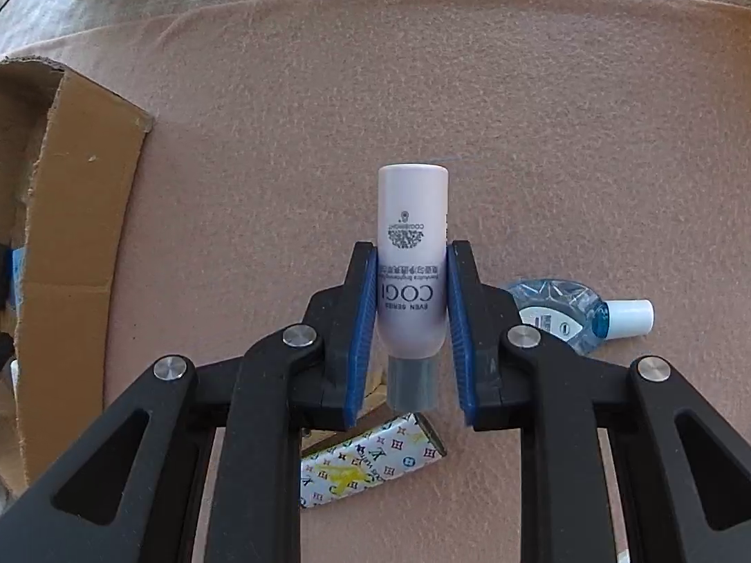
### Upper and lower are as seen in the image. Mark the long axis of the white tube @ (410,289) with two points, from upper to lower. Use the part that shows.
(406,164) and (414,412)

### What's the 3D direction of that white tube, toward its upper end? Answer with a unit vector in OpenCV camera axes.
[-0.04, -0.95, -0.31]

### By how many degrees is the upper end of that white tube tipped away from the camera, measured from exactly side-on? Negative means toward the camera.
-21

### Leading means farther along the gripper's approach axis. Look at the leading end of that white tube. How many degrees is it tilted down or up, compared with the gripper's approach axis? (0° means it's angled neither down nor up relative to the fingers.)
75° up.

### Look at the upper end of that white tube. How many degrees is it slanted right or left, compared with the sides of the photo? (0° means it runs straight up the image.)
2° left.

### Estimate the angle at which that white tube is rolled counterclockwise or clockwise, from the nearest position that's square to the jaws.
2° counterclockwise.

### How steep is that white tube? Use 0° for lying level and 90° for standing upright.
18°.

